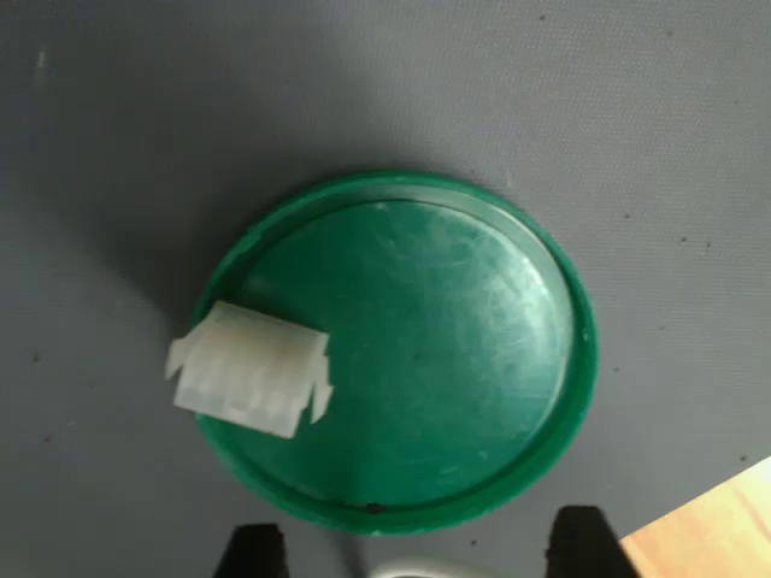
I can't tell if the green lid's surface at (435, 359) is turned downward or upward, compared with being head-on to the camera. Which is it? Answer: Down
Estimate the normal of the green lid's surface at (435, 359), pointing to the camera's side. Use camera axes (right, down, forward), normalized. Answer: (0.01, 0.39, -0.92)
